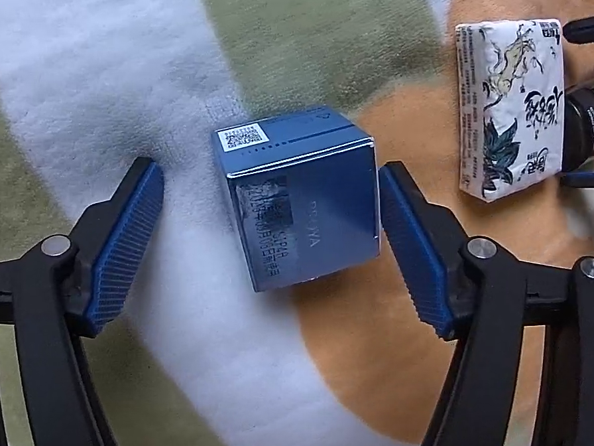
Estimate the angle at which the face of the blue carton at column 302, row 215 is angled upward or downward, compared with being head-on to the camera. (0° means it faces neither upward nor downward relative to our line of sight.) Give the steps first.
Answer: Normal (right, down, forward): [0.29, 0.47, -0.83]
Result: 29 degrees downward
